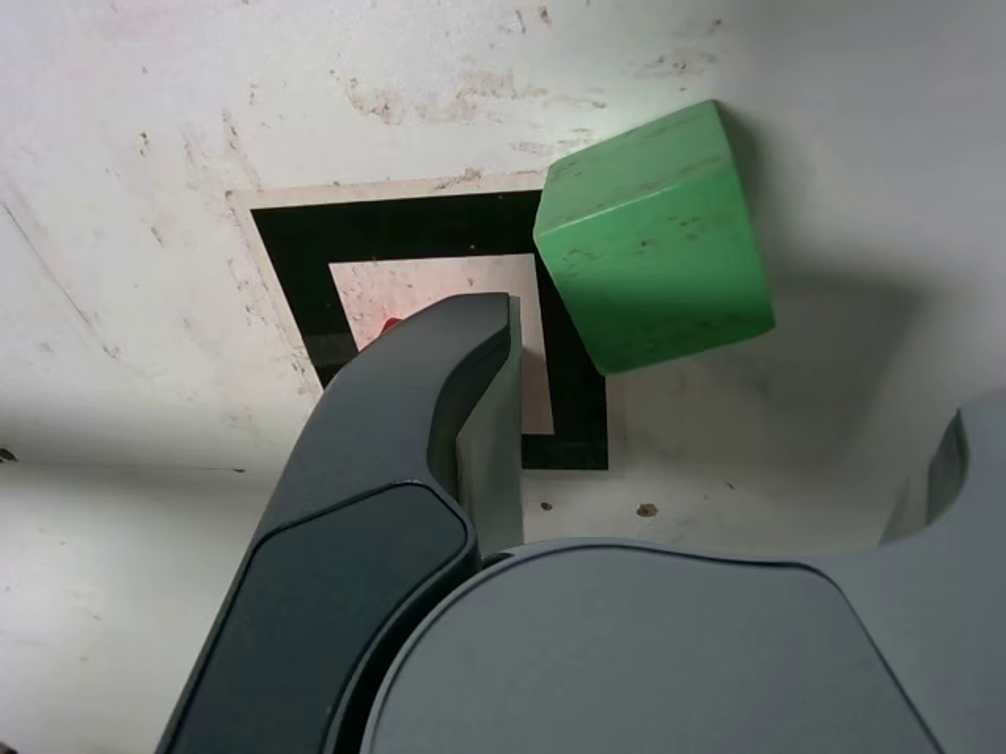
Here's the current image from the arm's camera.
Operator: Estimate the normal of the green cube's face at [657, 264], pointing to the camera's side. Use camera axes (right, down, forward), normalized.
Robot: [-0.15, 0.66, -0.74]
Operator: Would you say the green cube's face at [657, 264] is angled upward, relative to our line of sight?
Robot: No
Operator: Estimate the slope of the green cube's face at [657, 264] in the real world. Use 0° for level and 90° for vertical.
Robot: 1°
